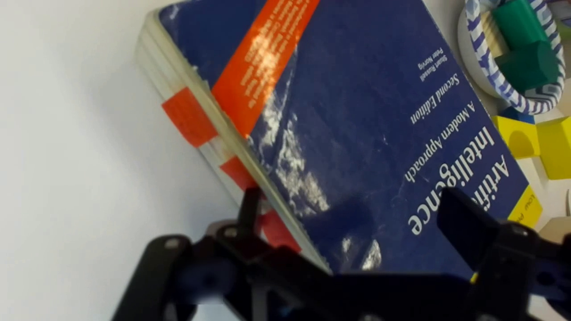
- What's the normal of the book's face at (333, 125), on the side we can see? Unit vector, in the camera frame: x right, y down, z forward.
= (0.47, -0.13, -0.87)
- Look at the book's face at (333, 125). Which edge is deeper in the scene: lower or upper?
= Upper
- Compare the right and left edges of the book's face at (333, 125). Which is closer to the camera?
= Left
